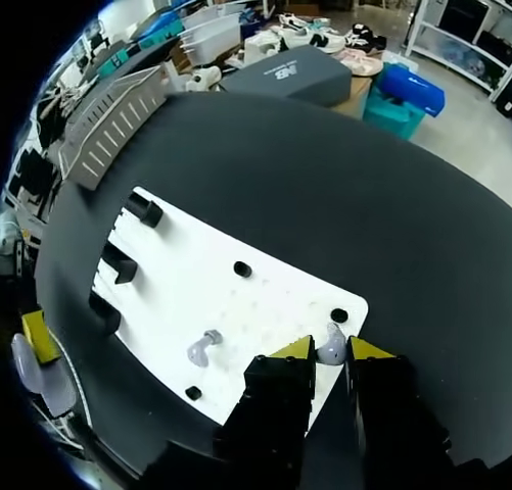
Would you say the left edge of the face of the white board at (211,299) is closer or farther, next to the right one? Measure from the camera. Farther.
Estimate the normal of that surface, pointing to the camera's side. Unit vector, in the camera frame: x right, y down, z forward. (-0.27, -0.28, -0.92)
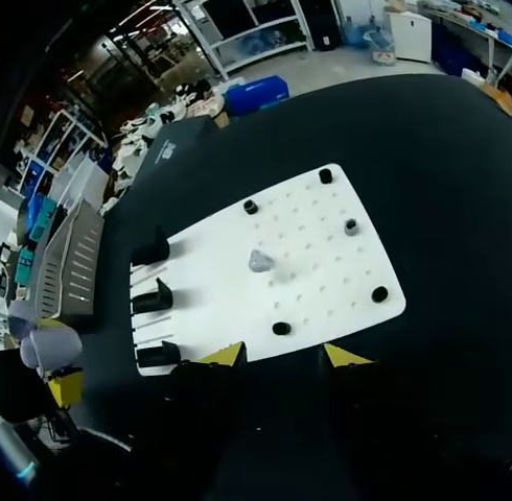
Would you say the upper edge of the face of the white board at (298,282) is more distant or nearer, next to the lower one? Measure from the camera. More distant.
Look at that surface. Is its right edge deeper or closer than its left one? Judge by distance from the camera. Closer.
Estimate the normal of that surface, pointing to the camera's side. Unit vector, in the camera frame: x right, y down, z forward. (-0.41, -0.34, -0.85)
